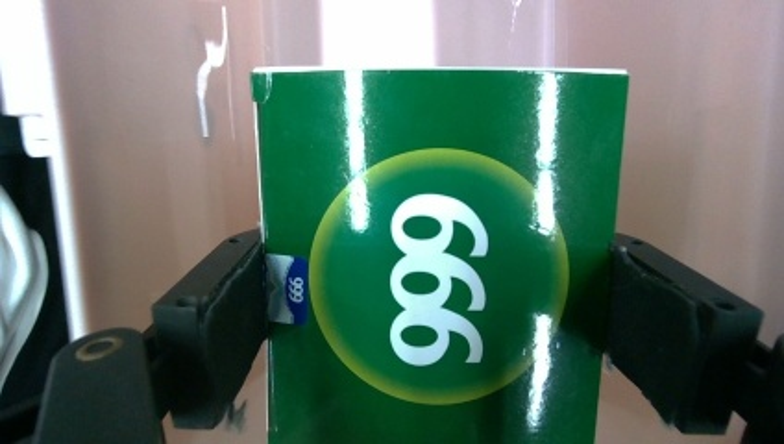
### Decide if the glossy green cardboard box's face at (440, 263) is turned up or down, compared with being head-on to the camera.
down

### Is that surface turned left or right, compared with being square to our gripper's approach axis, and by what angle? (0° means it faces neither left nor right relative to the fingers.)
left by 2°

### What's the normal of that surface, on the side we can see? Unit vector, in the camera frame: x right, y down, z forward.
[-0.03, 0.14, -0.99]

